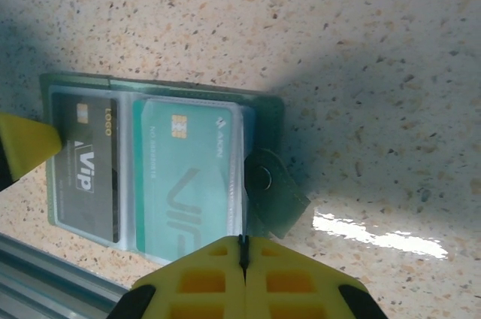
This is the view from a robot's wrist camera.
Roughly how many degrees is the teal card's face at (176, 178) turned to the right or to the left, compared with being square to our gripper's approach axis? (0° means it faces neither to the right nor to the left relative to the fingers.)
Left by 26 degrees
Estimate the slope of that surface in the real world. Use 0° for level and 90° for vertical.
2 degrees
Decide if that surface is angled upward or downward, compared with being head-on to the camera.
Down
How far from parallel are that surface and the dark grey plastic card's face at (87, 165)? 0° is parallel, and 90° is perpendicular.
2 degrees
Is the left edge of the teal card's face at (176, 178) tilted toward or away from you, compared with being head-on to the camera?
Away
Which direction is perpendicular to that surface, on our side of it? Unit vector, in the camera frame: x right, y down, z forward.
(-0.43, 0.22, -0.87)
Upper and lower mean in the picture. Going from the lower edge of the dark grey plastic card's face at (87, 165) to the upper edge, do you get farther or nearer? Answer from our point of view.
Nearer
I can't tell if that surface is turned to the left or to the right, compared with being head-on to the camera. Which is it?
Left
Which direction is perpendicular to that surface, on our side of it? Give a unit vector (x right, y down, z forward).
(-0.41, 0.20, -0.89)
